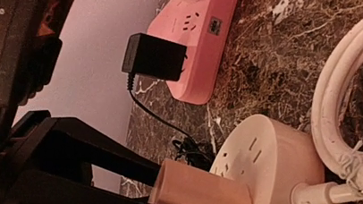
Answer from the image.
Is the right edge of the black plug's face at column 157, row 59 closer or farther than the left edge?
farther

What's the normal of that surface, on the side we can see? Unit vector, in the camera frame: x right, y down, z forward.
x=0.54, y=0.13, z=-0.83

